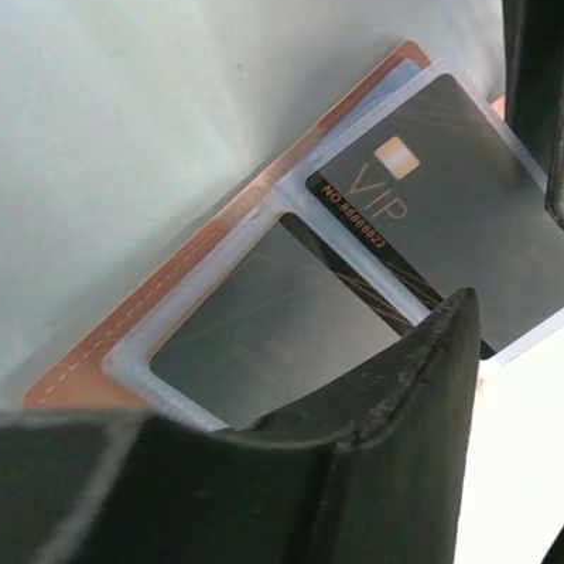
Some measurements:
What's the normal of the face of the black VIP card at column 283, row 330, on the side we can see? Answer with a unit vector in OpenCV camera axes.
(0.44, -0.16, -0.89)
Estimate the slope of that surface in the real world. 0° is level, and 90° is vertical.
2 degrees.
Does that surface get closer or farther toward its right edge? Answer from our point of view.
Farther.
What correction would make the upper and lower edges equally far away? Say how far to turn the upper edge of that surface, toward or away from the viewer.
Turn it 7 degrees toward the viewer.
